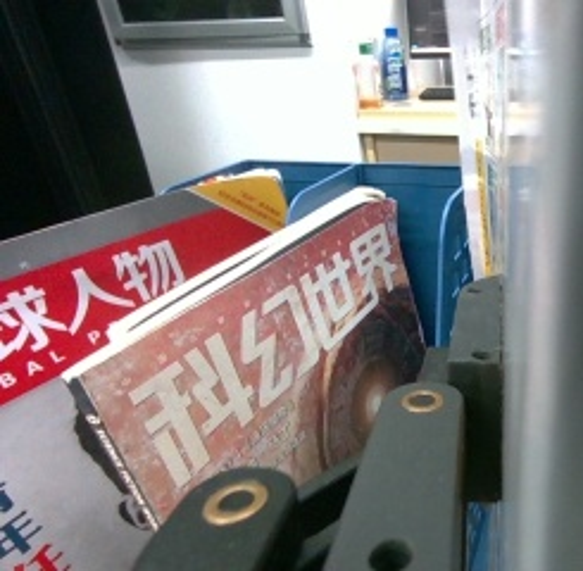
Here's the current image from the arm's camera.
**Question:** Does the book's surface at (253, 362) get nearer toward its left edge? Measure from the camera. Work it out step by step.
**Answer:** Normal (right, down, forward): (0.75, -0.01, -0.66)
Result: Yes

